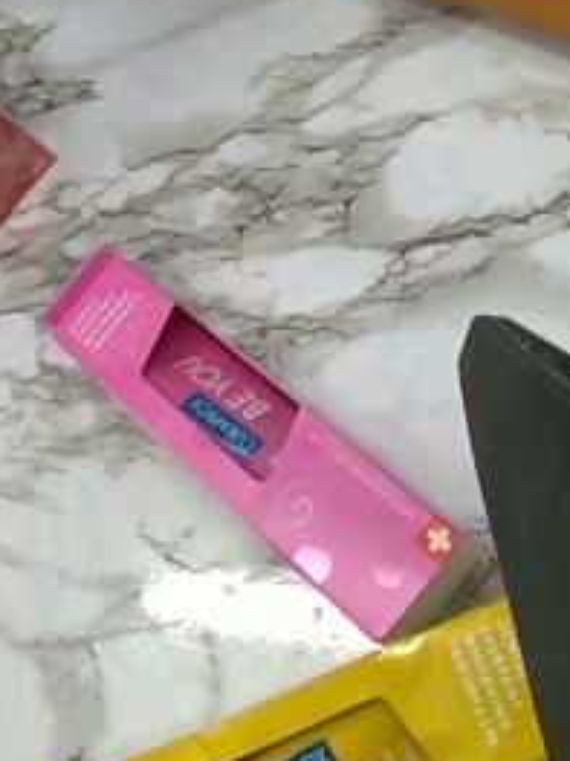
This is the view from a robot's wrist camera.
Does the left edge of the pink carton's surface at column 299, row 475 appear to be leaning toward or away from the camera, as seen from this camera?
away
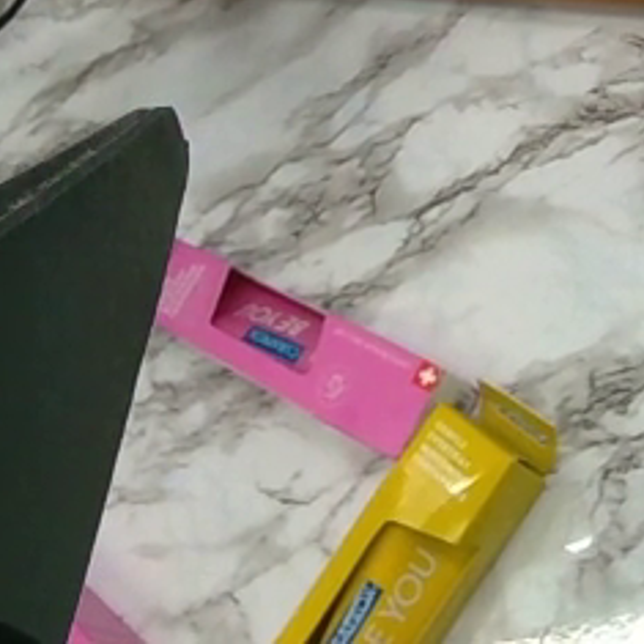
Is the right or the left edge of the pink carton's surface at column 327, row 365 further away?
left
